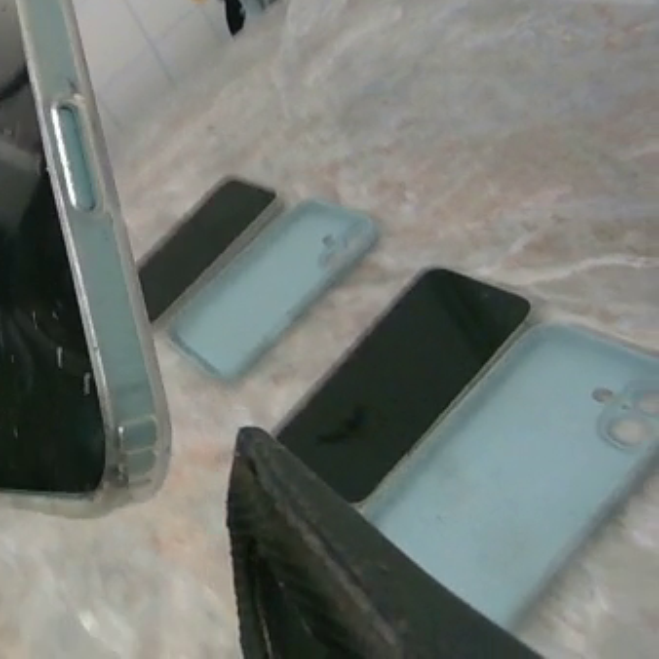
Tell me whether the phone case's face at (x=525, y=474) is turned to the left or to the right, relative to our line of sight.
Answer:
To the left
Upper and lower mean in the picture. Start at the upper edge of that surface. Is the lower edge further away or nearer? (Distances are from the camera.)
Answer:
Nearer
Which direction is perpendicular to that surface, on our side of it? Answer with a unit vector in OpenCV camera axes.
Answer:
(-0.35, -0.60, -0.72)
